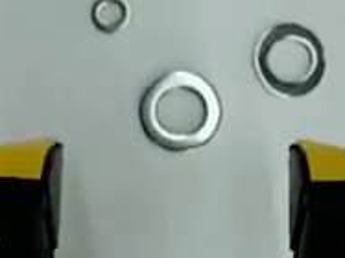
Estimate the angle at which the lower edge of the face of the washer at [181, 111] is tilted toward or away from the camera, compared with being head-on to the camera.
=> 5 deg toward.
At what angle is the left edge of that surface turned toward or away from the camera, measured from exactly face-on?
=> 2 deg toward.
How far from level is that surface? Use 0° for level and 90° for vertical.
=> 0 deg.
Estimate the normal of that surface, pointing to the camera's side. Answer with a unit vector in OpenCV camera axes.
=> (0.01, -0.04, -1.00)
